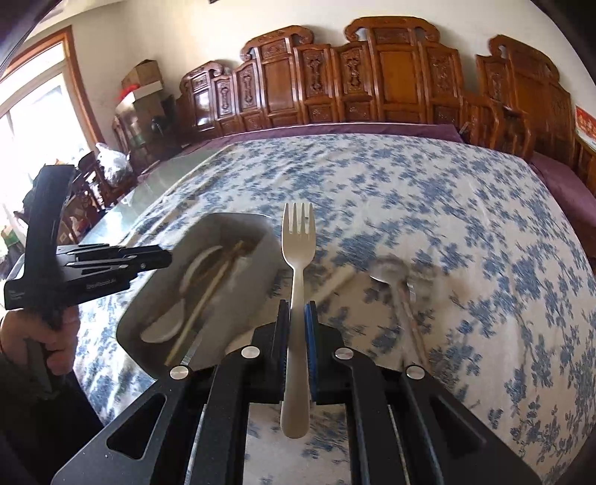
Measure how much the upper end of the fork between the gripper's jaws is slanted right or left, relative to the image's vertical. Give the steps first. Ends: upper (299, 202); lower (295, 438)
Result: Right by 1°.
